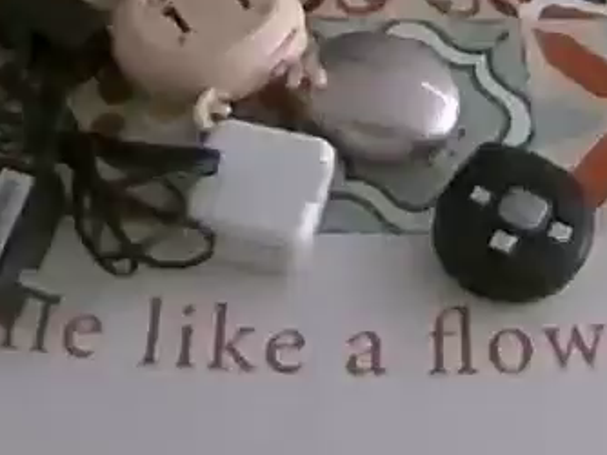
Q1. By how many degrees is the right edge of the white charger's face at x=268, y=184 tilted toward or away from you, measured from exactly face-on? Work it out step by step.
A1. Normal (right, down, forward): (0.03, -0.46, -0.89)
Result: 0°

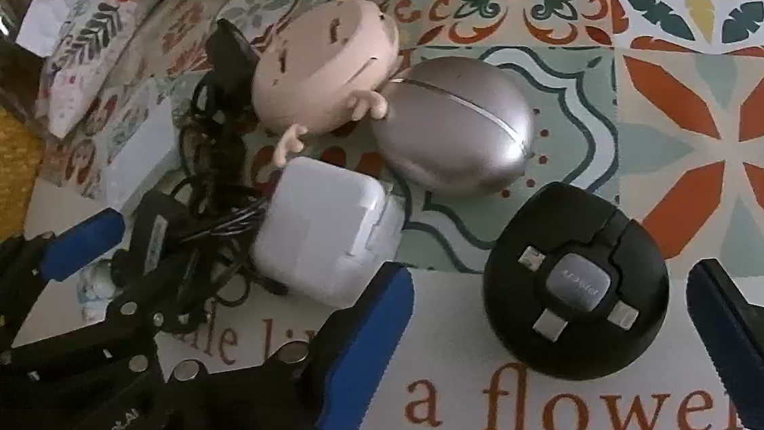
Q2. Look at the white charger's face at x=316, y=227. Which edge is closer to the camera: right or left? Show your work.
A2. Normal (right, down, forward): (-0.40, -0.29, -0.87)
Result: Right

